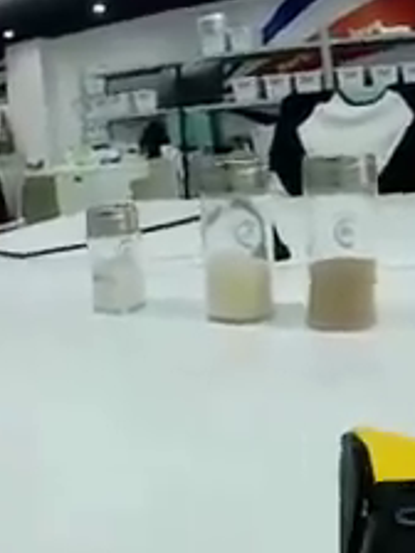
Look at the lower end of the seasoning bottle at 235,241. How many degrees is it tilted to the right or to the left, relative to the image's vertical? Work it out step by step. Ends: lower 241,323; upper 228,159
Result: right by 5°
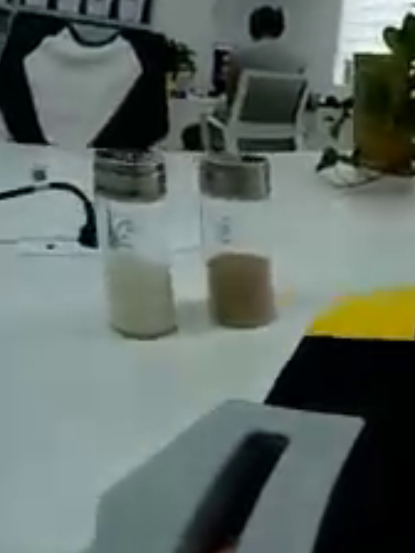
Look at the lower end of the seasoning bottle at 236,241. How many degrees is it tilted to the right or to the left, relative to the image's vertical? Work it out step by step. Ends: lower 245,326; upper 234,155
Result: right by 4°
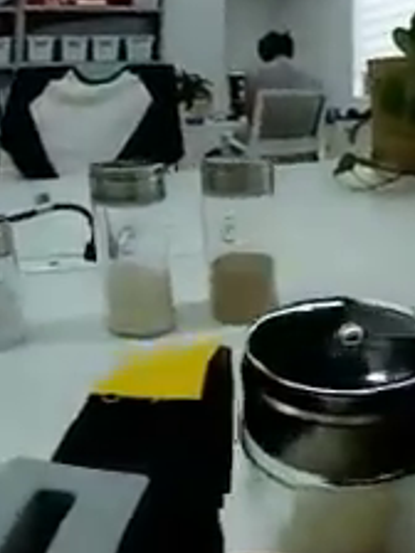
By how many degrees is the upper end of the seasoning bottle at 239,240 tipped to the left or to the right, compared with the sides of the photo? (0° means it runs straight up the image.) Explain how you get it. Ends: upper 235,155; lower 246,324
Result: left by 4°
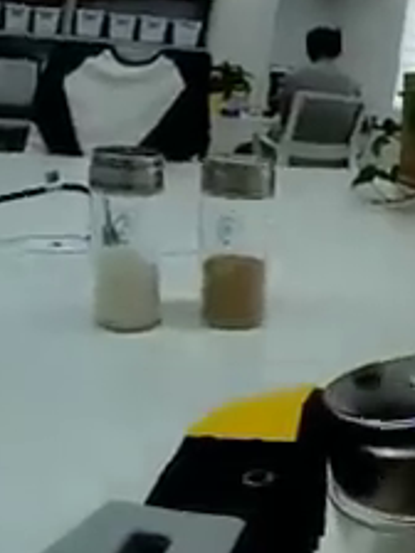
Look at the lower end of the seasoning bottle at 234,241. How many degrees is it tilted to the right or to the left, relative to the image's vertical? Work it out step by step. Ends: lower 235,327; upper 238,155
Result: left by 1°
